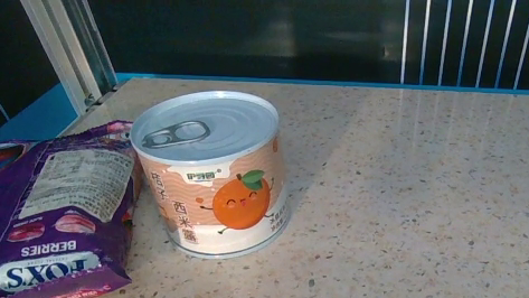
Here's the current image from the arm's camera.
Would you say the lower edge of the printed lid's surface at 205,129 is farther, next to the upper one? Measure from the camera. Nope.
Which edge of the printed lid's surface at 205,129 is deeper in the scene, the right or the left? The left edge.
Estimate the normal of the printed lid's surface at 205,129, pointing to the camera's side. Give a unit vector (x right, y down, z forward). (-0.13, -0.84, -0.52)
